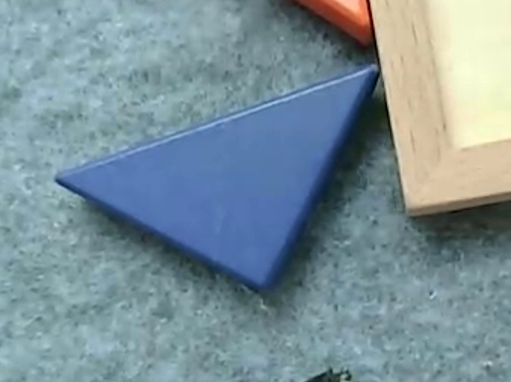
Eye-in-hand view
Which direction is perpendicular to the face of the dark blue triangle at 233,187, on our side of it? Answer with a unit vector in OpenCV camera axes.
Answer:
x=-0.21, y=-0.19, z=-0.96
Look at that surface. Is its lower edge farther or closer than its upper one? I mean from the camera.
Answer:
Closer
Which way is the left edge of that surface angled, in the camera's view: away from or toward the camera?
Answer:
Away from the camera
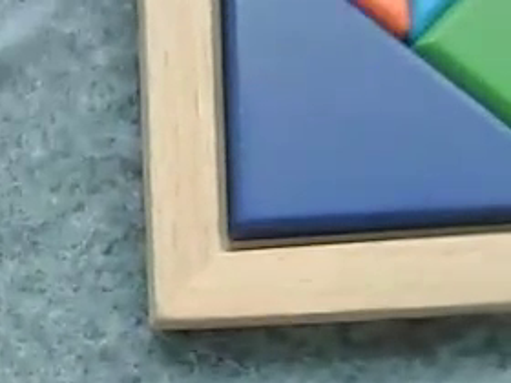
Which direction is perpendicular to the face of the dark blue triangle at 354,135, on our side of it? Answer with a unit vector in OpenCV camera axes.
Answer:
x=0.16, y=-0.29, z=-0.94
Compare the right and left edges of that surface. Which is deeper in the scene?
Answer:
The right edge
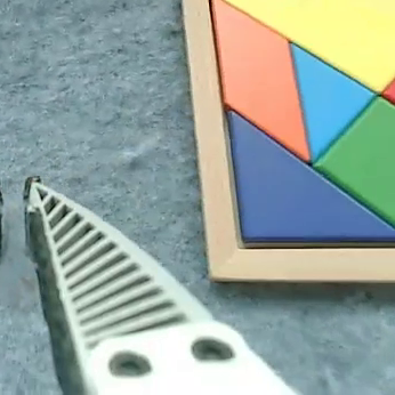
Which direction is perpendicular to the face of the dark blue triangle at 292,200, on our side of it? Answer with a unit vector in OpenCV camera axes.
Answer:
x=0.01, y=-0.24, z=-0.97
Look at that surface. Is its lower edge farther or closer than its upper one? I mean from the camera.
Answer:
Closer
